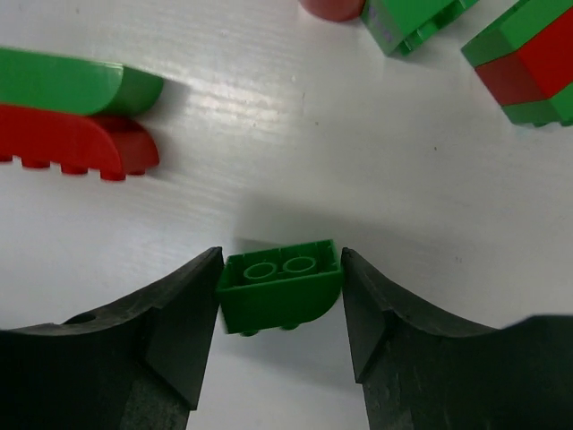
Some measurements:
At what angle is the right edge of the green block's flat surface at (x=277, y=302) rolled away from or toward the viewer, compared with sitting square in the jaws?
5 deg away from the viewer.

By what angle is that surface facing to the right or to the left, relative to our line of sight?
3 deg to the right.

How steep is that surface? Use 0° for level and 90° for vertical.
12 deg.

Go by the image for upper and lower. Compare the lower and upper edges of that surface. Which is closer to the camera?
The upper edge.

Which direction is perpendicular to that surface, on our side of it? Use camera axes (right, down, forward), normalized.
x=0.06, y=0.37, z=-0.93

